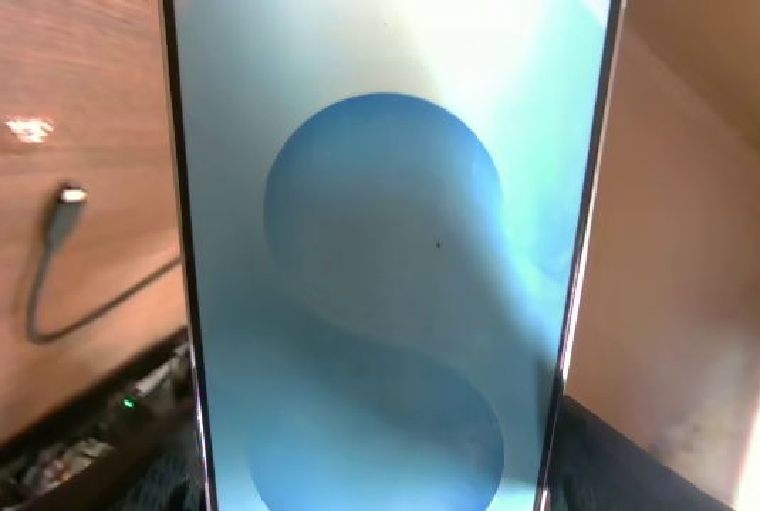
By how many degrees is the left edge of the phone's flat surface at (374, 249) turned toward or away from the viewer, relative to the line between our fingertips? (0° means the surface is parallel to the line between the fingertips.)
0 deg
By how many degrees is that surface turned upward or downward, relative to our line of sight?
14 deg downward
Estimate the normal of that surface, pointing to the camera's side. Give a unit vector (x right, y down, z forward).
x=0.00, y=0.26, z=-0.97
